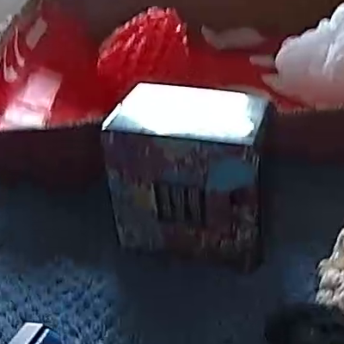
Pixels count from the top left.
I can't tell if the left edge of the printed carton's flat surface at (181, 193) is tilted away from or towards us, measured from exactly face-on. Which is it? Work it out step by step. Normal (right, down, forward): (-0.32, 0.51, -0.80)
Result: away
